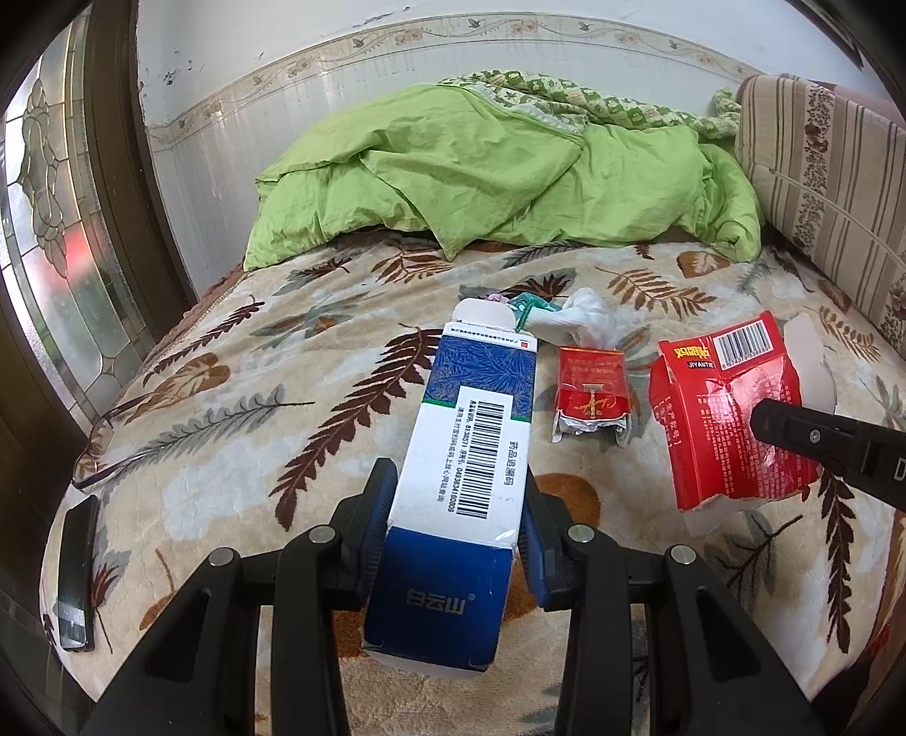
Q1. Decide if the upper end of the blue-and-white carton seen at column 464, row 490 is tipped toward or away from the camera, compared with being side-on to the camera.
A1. away from the camera

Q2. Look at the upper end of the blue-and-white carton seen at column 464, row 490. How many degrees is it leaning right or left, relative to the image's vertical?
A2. right by 10°

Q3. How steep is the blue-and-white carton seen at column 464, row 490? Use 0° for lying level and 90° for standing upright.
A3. 15°

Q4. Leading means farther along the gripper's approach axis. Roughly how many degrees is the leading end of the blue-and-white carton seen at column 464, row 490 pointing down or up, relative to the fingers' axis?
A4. up by 39°

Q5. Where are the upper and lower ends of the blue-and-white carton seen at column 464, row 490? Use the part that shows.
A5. column 495, row 302 and column 426, row 674

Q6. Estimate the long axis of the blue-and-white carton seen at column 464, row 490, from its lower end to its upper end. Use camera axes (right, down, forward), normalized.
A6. [0.18, -0.78, 0.59]

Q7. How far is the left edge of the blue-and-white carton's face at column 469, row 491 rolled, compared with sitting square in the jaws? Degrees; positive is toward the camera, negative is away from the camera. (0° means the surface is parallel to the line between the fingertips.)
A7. 1

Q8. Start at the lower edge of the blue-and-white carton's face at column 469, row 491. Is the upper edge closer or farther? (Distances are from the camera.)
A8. farther

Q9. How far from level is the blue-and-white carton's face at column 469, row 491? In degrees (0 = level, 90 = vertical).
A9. 19°

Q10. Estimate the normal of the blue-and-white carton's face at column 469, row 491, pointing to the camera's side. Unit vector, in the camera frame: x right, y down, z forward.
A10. [0.03, -0.60, -0.80]

